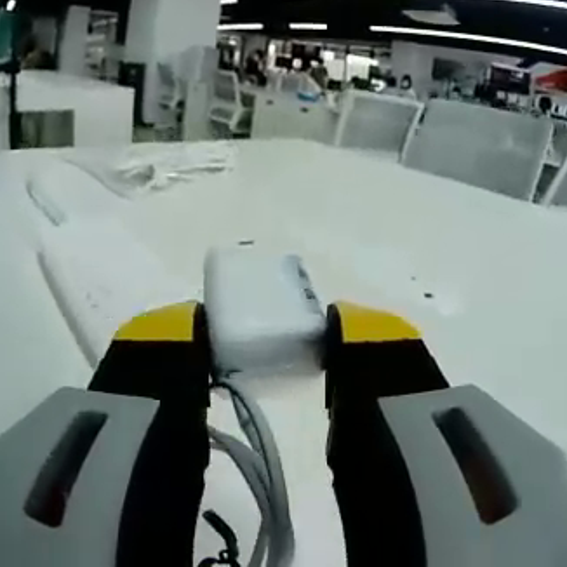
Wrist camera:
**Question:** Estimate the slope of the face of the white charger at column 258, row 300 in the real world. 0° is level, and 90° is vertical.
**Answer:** 7 degrees

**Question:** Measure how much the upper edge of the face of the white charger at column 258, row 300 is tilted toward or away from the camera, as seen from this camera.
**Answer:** Away by 49 degrees

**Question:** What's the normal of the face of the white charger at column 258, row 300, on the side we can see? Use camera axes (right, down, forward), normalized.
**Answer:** [0.06, -0.78, -0.62]

